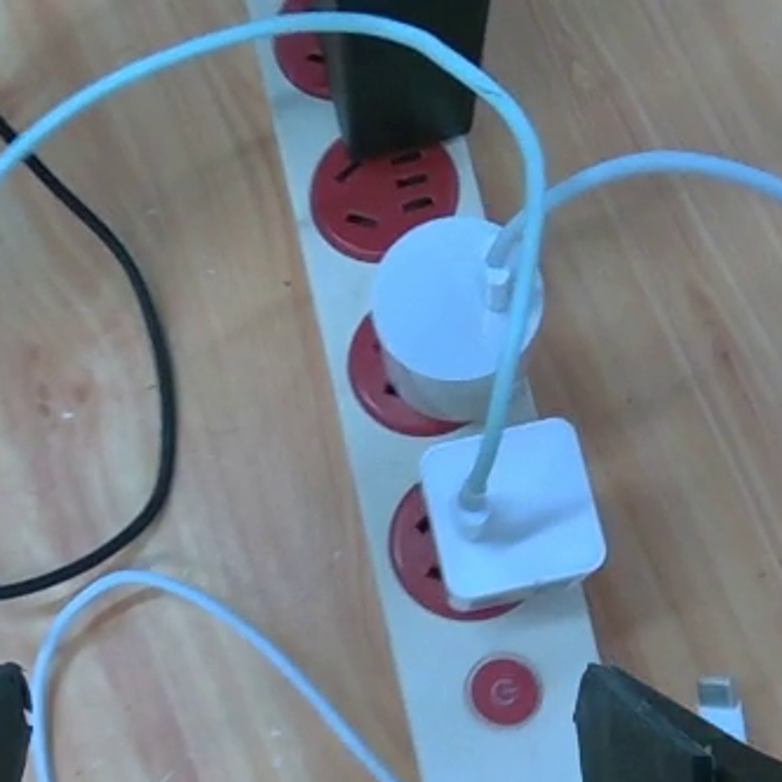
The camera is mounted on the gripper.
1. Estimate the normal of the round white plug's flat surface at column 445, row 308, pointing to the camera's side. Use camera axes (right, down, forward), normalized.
[-0.07, -0.30, -0.95]
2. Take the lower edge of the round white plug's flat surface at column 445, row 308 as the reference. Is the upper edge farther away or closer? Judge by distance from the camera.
farther away
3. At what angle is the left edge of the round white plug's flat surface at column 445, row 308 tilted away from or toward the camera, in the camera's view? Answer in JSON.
{"direction": "away", "degrees": 1}
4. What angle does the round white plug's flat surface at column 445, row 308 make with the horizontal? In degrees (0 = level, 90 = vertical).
0°
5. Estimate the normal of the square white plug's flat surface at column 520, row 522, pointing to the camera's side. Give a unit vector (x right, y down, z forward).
[-0.02, -0.28, -0.96]
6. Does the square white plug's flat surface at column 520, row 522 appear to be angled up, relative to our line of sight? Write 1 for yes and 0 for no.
1
